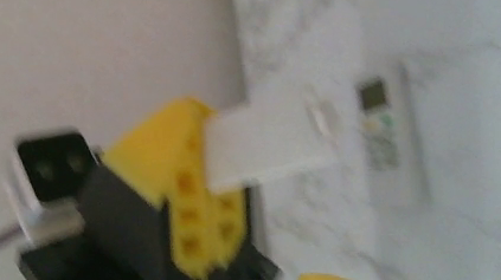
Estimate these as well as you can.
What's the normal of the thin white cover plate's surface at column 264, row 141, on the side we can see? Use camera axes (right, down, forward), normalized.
(-0.63, 0.03, -0.77)
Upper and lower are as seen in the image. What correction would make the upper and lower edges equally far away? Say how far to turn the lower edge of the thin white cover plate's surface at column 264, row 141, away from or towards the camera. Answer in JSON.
{"turn": "towards", "degrees": 2}
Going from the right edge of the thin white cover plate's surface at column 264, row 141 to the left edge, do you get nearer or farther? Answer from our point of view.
Farther.
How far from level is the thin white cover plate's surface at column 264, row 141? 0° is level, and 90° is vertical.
27°.
